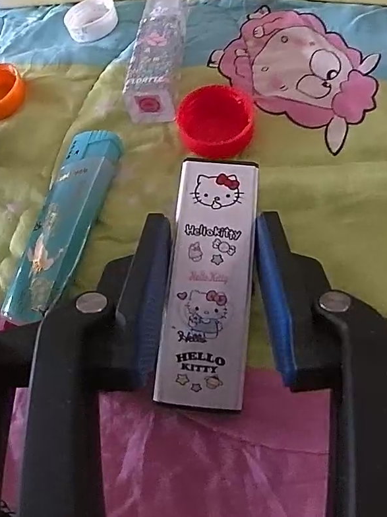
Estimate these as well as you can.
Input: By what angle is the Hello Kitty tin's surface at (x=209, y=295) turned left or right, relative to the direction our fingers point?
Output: right by 2 degrees
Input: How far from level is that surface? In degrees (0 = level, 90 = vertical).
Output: 14 degrees
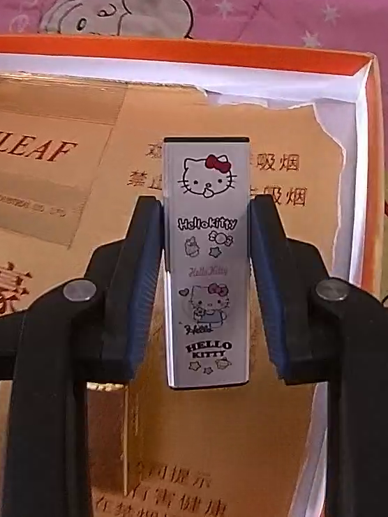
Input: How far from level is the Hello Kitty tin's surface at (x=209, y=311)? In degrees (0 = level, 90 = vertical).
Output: 31 degrees
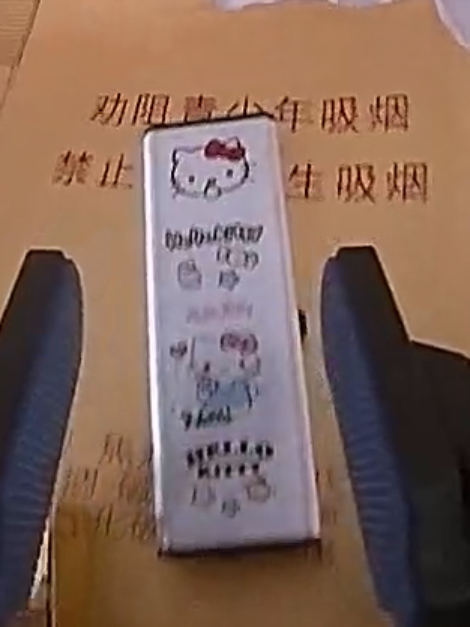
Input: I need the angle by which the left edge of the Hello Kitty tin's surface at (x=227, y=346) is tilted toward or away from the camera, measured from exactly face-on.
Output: away from the camera by 10 degrees
